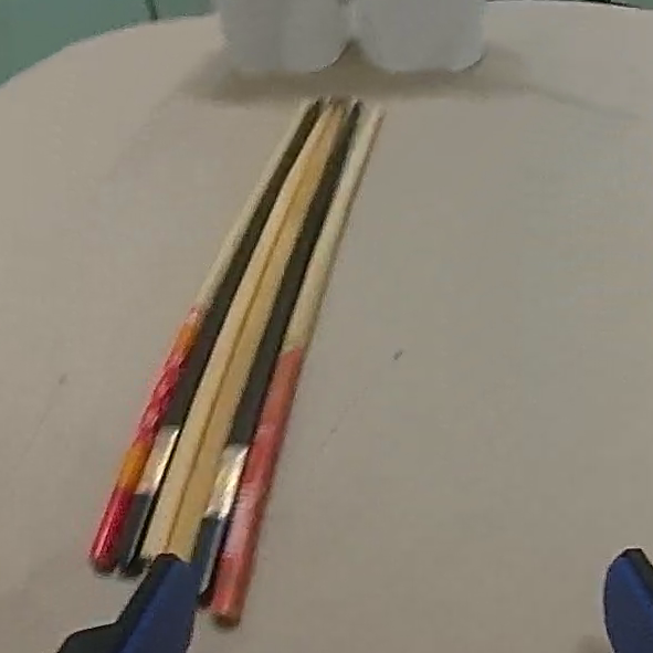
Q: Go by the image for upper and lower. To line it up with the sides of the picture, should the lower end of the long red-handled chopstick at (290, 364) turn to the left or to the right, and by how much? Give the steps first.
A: Ends: lower (217, 623); upper (374, 107)
Result: turn it 17° right
